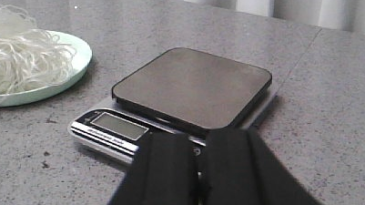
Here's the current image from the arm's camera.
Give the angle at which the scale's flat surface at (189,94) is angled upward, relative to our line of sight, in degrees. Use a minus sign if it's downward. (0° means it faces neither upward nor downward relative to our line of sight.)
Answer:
59
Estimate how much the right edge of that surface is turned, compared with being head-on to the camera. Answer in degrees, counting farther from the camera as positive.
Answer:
4
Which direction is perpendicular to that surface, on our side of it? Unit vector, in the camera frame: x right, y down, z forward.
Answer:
(0.03, -0.85, -0.53)
